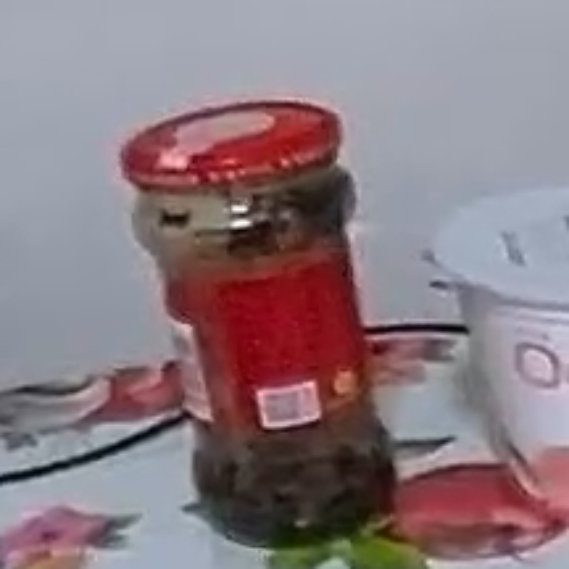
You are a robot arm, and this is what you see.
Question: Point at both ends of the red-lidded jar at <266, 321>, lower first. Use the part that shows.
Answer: <309, 541> and <220, 104>

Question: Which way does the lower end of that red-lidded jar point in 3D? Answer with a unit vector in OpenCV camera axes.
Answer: [0.17, 0.93, 0.34]

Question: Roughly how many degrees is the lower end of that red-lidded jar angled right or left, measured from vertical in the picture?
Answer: right by 11 degrees

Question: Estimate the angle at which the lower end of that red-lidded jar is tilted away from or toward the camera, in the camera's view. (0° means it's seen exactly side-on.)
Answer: away by 22 degrees

